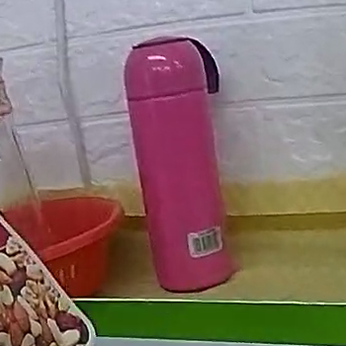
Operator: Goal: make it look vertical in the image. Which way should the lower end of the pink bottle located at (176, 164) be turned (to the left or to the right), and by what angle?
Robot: Turn it left by 9°.
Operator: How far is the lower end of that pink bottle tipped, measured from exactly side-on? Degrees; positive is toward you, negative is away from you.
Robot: -8
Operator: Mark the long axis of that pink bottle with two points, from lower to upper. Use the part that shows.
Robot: (197, 290) and (158, 37)
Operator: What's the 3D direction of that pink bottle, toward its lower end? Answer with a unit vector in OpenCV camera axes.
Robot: [0.16, 0.98, 0.15]
